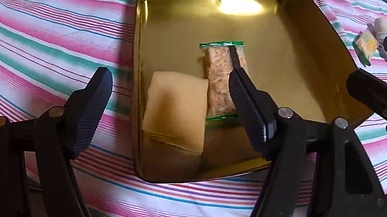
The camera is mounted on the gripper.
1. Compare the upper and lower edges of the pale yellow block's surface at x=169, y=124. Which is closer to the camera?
lower
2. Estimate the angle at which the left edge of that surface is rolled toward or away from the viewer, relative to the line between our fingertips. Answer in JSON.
{"direction": "away", "degrees": 2}
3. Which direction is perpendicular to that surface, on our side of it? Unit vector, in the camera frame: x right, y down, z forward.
(0.07, -0.33, -0.94)
